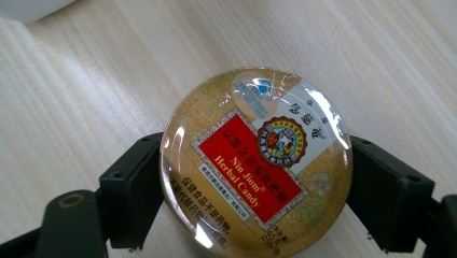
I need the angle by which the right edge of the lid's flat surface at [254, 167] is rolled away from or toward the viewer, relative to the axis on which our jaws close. Away by 2°
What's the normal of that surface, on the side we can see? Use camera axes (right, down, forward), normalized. [0.04, -0.03, -1.00]
